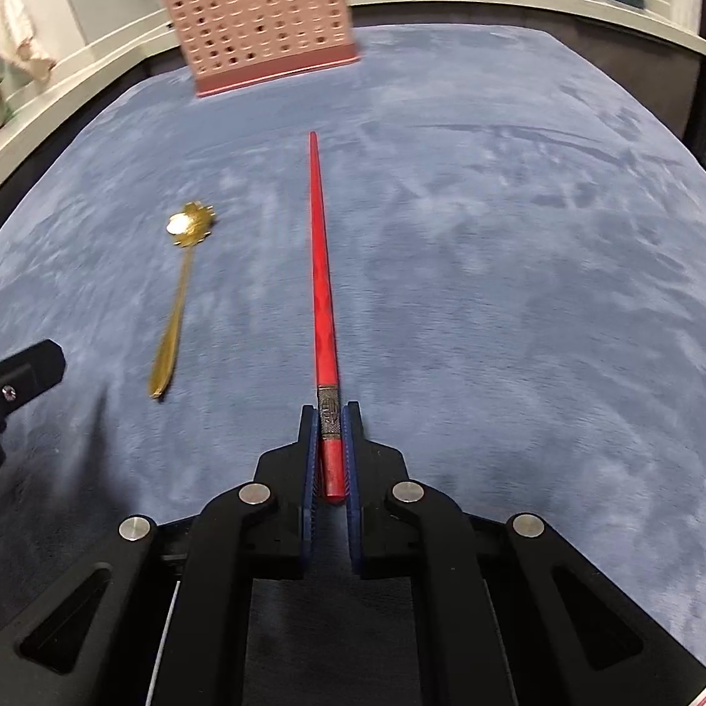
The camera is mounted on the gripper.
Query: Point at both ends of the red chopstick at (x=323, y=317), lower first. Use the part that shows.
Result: (x=335, y=502) and (x=312, y=132)
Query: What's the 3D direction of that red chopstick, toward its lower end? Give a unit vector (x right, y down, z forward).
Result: x=0.09, y=0.84, z=-0.54
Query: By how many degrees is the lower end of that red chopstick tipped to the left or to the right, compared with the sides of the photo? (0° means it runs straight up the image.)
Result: To the right by 3 deg
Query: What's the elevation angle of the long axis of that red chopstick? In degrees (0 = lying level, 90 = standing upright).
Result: 2 deg
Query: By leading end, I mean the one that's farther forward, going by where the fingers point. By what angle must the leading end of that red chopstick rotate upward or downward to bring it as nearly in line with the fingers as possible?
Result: Turn it downward by 38 deg
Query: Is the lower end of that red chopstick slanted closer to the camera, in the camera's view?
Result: Yes
